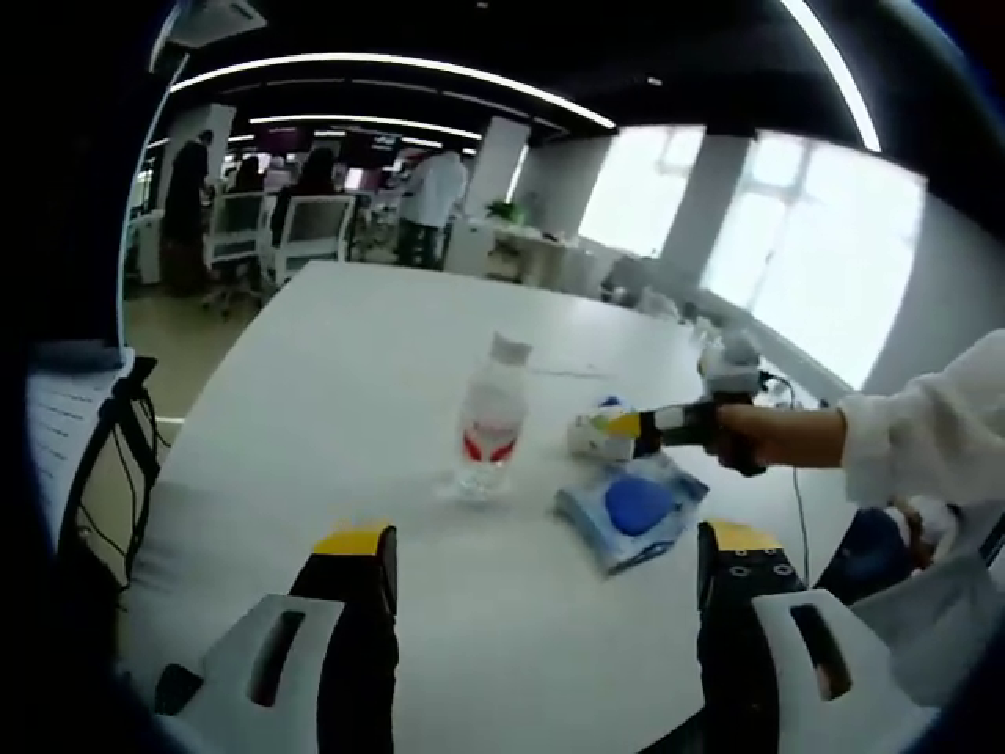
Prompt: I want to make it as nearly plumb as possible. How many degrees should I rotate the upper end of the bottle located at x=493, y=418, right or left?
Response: turn it right by 3 degrees

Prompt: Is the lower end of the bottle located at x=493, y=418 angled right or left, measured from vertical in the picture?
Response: left

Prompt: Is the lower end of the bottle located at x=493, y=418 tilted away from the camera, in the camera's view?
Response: yes

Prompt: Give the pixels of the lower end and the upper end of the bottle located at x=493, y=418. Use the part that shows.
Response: x=474, y=500 and x=512, y=337

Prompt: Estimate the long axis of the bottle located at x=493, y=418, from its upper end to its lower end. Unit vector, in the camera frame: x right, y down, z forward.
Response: x=-0.22, y=0.90, z=0.37

